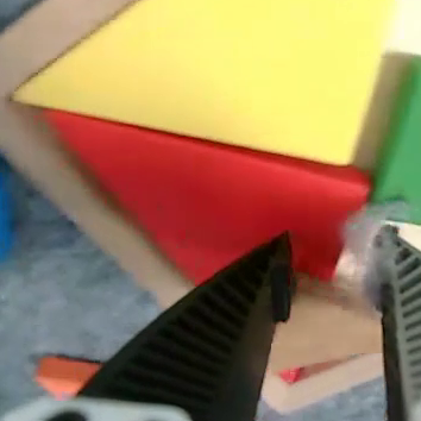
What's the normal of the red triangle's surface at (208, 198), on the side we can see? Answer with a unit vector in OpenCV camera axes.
(-0.21, 0.58, -0.78)

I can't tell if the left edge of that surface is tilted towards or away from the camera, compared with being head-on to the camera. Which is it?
away from the camera

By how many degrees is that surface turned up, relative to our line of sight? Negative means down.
-35

